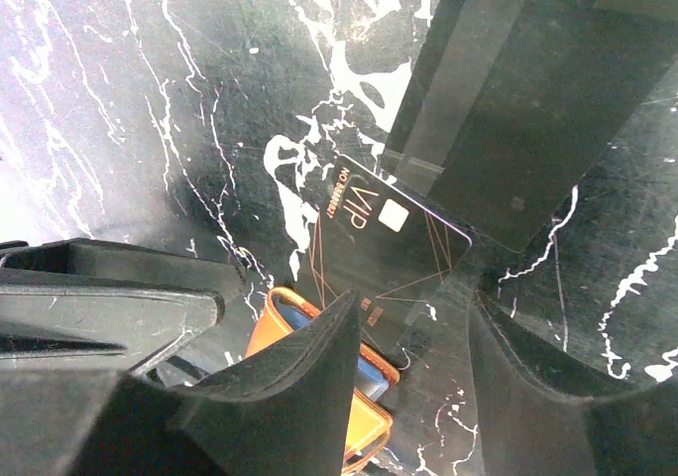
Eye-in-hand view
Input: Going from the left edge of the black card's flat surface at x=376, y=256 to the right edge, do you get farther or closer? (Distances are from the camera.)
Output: Closer
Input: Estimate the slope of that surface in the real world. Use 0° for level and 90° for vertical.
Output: 0°
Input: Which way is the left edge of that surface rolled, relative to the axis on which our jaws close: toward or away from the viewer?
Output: Away from the viewer
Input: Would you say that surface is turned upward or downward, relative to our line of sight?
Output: Downward
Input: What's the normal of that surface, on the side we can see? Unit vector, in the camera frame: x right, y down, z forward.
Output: x=-0.54, y=0.55, z=-0.64
